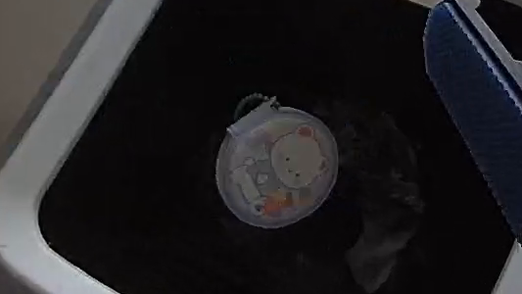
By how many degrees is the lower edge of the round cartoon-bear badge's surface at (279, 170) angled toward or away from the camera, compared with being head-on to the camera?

Away by 19 deg.

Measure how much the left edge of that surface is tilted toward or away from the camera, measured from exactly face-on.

Toward by 7 deg.

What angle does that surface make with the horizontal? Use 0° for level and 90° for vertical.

26 deg.

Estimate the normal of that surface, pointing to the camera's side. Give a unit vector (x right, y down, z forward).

x=0.09, y=0.28, z=-0.96

